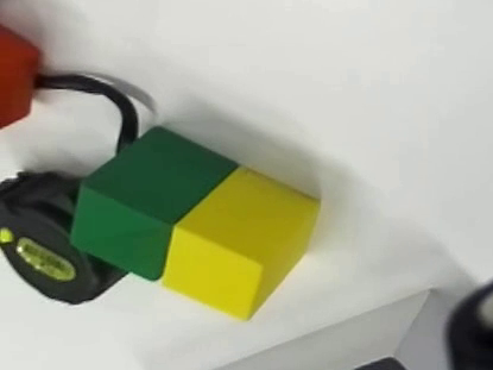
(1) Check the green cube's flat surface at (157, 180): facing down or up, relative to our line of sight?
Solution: Up
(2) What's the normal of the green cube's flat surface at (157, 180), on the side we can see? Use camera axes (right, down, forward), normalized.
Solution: x=0.04, y=-0.59, z=-0.80
